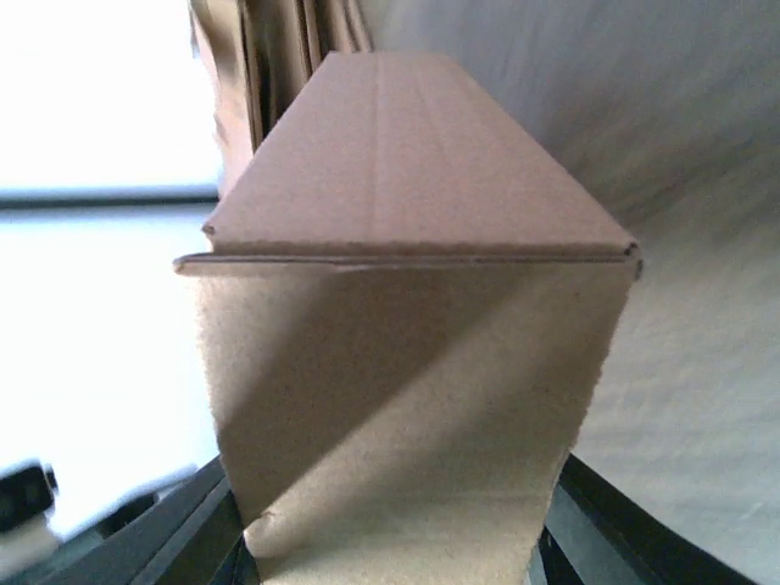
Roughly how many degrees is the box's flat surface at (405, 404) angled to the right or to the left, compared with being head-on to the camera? 3° right.
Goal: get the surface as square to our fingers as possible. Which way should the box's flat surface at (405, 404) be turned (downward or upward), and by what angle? Turn it 7° up.
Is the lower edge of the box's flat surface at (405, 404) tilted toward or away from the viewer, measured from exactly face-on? Away.
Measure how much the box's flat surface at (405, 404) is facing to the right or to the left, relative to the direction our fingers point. 1° right.
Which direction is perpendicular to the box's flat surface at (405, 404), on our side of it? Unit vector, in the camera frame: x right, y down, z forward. (0.02, 0.53, -0.85)
